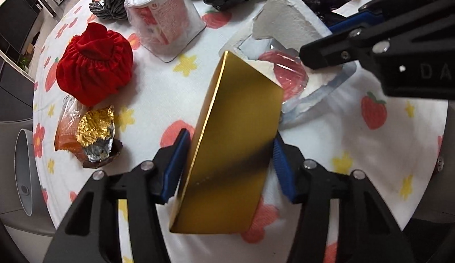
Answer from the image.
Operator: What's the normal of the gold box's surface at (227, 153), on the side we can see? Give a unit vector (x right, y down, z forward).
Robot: x=0.48, y=0.08, z=-0.87
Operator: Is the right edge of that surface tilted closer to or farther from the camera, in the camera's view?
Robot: Farther.
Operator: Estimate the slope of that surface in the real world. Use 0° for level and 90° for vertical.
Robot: 40 deg.
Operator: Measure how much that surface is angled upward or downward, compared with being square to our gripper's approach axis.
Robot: 25 deg up.
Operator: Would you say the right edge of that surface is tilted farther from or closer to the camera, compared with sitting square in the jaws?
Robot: Farther.
